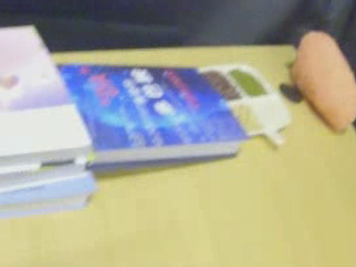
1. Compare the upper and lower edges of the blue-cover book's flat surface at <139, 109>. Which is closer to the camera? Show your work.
Normal (right, down, forward): [0.40, -0.69, -0.60]
Result: lower
